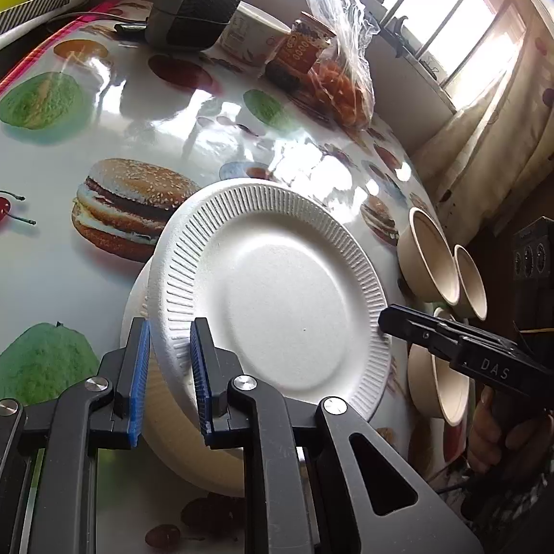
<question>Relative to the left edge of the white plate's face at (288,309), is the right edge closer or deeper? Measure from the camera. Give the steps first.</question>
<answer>Normal (right, down, forward): (0.57, -0.38, -0.73)
Result: deeper</answer>
